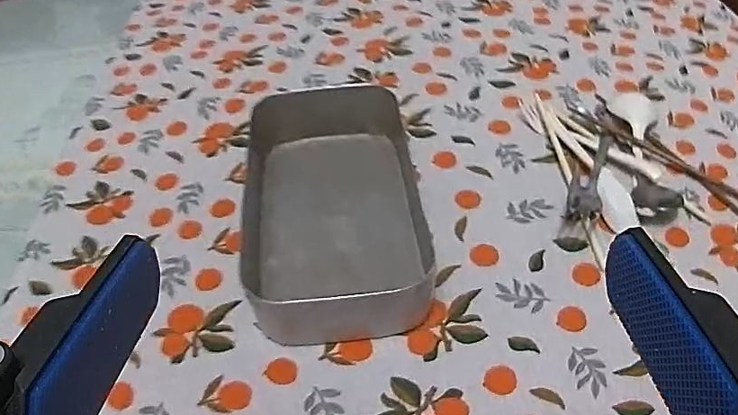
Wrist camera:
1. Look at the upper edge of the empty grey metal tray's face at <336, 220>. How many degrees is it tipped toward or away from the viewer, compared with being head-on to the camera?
40 degrees away
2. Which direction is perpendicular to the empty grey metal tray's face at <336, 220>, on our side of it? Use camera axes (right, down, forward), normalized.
x=-0.06, y=-0.66, z=-0.75
